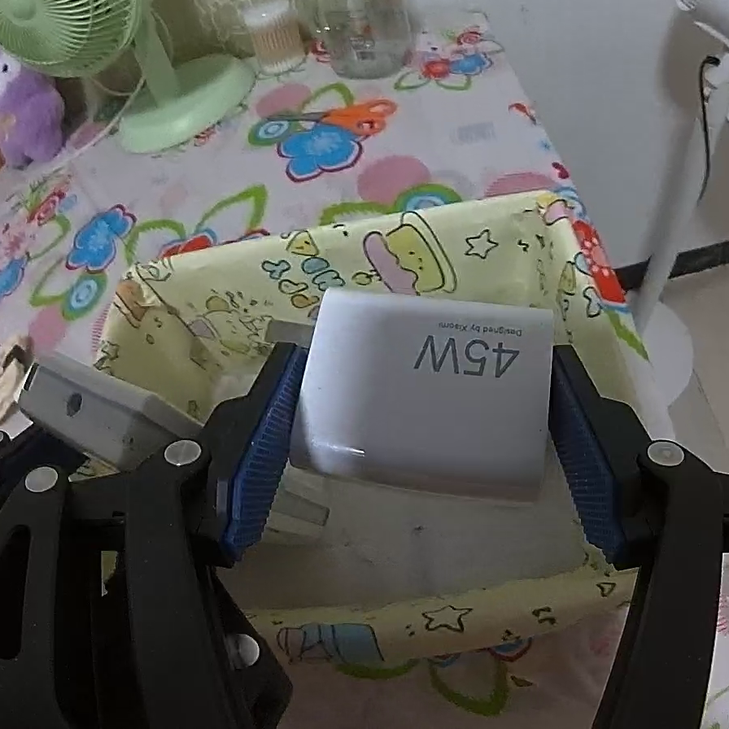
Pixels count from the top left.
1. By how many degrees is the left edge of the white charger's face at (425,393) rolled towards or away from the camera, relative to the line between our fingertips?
away from the camera by 5°
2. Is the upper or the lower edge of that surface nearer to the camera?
the lower edge
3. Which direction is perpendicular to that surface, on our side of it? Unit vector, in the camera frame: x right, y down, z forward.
x=-0.19, y=-0.26, z=-0.95
